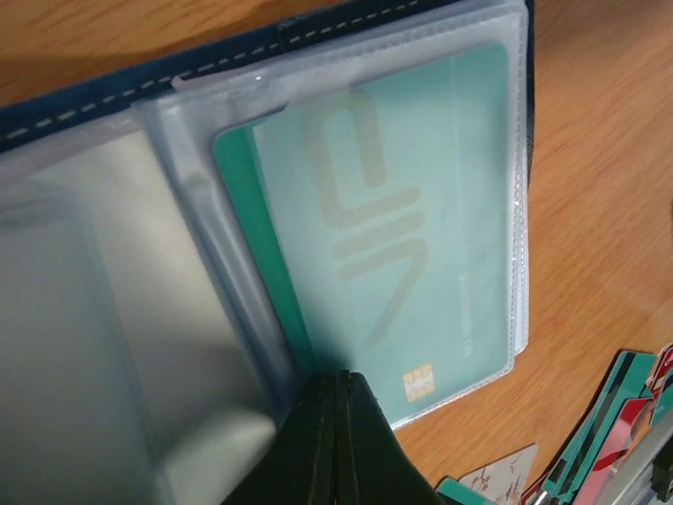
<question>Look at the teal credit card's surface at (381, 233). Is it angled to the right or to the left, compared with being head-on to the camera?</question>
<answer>To the right</answer>
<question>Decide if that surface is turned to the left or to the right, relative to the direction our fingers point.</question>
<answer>To the right</answer>
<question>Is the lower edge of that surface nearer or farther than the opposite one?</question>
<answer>Farther</answer>
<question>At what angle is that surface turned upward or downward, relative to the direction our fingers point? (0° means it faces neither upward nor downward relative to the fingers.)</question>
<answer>Downward by 1 degree</answer>
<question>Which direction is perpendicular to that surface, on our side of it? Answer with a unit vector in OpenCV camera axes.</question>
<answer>(0.41, 0.42, -0.81)</answer>
